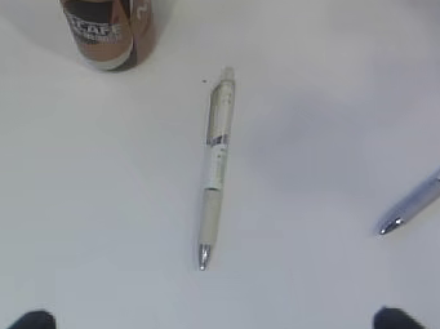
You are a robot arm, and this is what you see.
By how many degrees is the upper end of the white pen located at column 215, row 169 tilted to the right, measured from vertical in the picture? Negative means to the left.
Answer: 6
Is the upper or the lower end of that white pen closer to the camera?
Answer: The lower end
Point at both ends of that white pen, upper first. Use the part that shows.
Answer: column 226, row 67 and column 205, row 270
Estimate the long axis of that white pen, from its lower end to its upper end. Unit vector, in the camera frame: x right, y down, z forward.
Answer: x=0.09, y=-0.93, z=0.35
